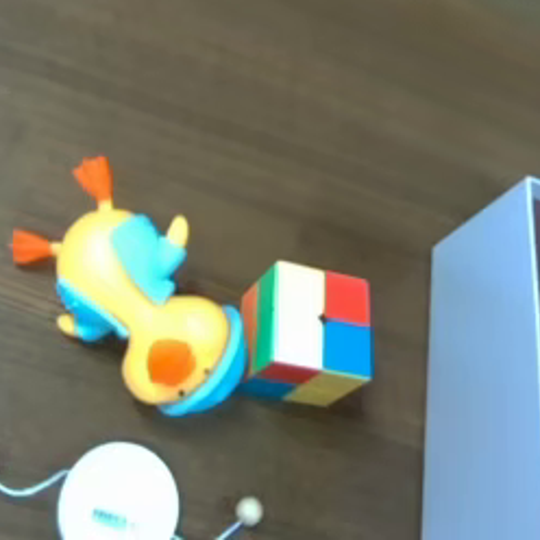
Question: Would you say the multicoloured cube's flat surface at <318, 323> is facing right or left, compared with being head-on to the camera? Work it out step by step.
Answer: Normal (right, down, forward): (0.36, -0.39, -0.85)
Result: right

